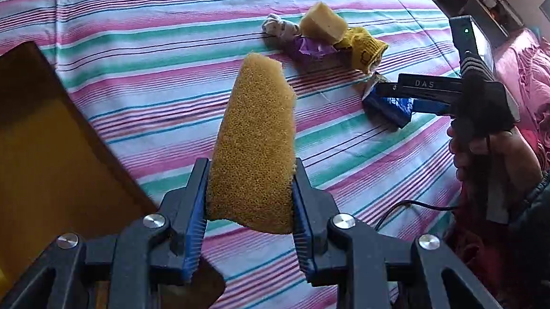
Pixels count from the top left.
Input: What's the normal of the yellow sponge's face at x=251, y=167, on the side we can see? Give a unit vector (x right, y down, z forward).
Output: x=0.06, y=-0.41, z=-0.91
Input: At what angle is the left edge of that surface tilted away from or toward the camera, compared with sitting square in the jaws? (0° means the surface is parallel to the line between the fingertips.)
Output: 2° away from the camera
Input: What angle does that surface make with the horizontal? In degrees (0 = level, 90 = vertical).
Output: 17°
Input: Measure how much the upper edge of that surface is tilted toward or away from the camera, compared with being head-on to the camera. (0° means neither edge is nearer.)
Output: 22° away from the camera
